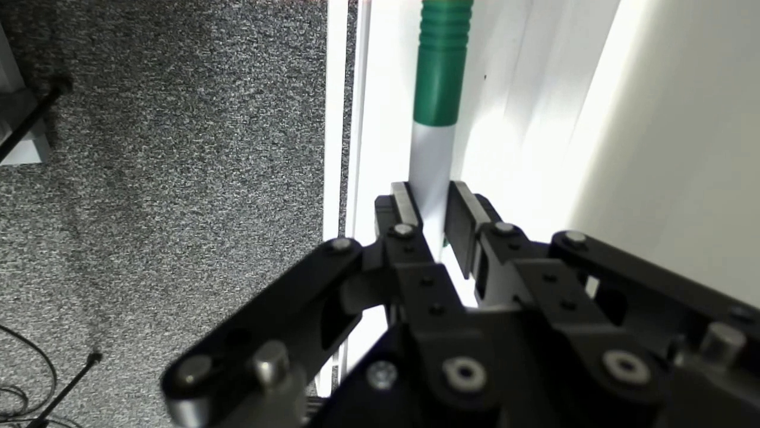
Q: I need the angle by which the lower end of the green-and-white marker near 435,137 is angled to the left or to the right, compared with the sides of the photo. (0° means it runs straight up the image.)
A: 4 degrees left.
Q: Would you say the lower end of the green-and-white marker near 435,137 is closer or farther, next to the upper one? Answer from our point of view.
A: Farther.
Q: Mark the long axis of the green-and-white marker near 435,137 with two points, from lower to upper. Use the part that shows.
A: 427,258 and 444,0
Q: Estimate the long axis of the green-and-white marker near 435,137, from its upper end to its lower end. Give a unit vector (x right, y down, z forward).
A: x=0.00, y=0.89, z=0.45
